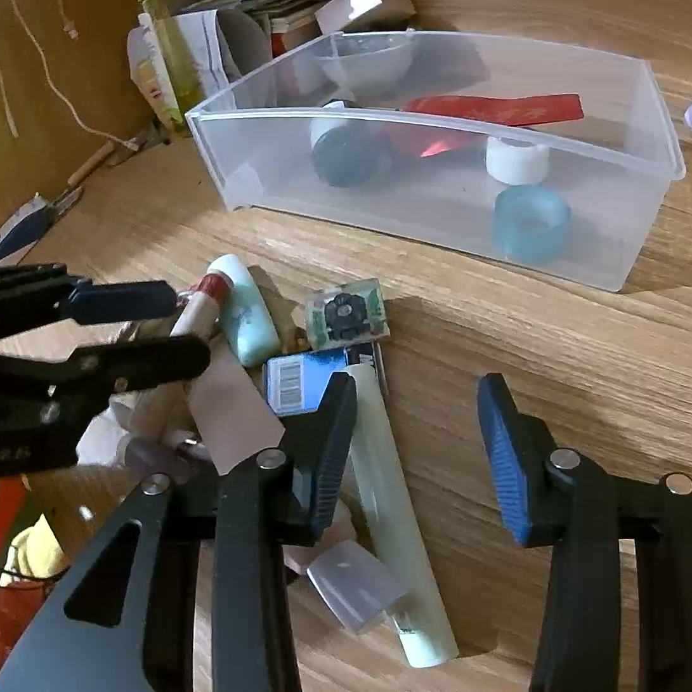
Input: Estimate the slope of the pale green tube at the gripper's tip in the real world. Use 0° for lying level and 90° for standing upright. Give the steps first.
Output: Ends: lower (440,664); upper (353,364)
Axis, upper to lower (right, down, forward): (0.18, 0.84, -0.51)
Up: (-0.23, -0.54, -0.81)
Result: 5 deg
